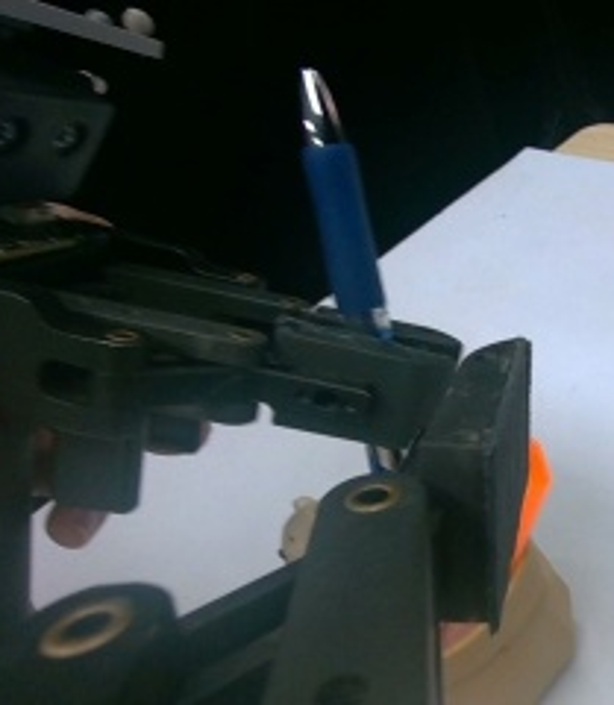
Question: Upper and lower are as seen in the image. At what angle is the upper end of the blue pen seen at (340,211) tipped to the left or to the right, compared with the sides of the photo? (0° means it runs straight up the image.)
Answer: 11° left

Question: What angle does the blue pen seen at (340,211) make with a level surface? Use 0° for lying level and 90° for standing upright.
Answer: 63°

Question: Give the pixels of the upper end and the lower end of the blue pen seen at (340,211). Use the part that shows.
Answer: (313,68) and (366,340)

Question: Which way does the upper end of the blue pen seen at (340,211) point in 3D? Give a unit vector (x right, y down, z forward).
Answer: [-0.20, -0.95, -0.23]

